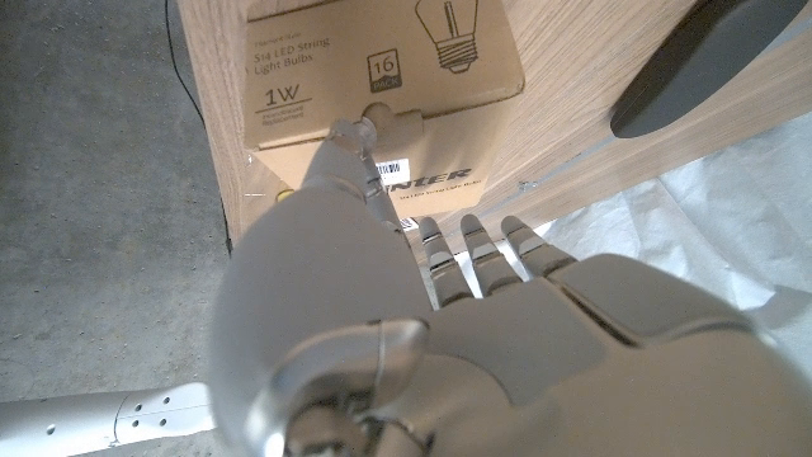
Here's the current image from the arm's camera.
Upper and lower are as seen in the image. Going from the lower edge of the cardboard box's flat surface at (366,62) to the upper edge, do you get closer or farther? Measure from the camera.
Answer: farther
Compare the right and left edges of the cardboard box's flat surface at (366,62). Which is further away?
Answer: left
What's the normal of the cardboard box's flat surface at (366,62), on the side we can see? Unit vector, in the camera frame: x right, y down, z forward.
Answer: (-0.13, -0.28, -0.95)
